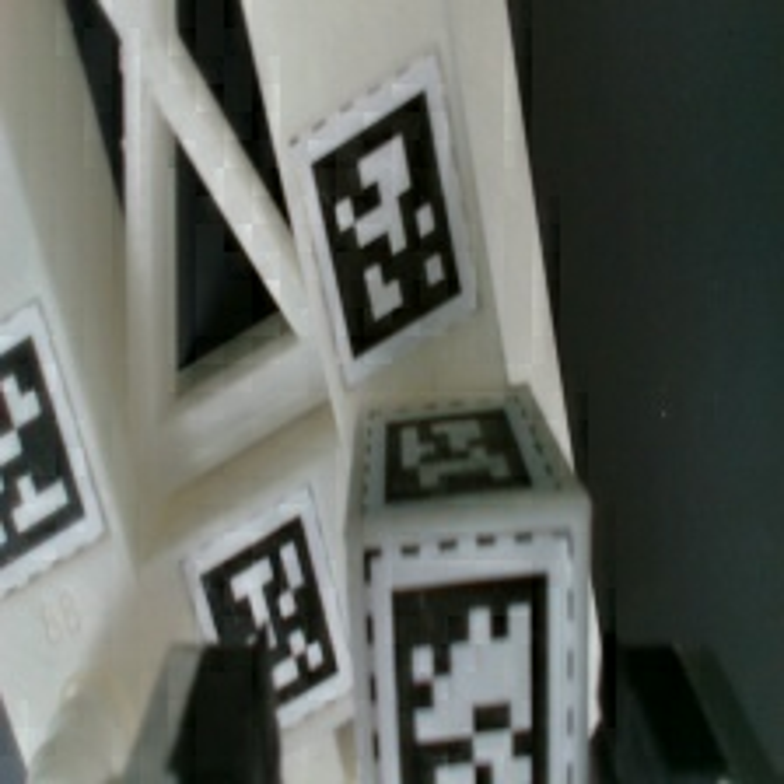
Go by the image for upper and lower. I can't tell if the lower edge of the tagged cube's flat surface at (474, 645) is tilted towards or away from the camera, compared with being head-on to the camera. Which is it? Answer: away
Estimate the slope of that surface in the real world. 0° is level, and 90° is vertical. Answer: 2 degrees
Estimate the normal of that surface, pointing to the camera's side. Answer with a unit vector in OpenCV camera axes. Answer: (0.01, 0.27, -0.96)
